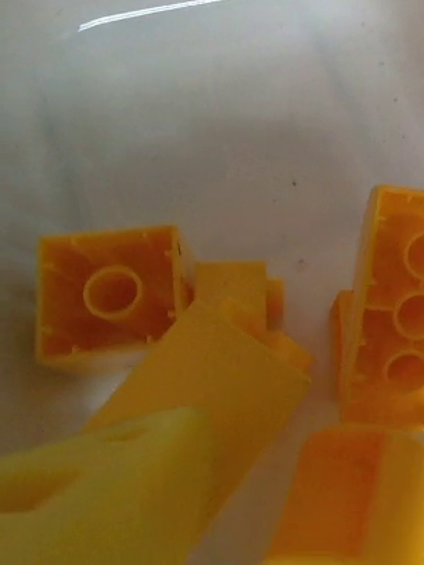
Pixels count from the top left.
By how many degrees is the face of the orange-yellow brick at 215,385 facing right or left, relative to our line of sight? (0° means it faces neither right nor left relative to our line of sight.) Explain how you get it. Normal (right, down, forward): (-0.10, -0.25, -0.96)
Result: 5 degrees left.
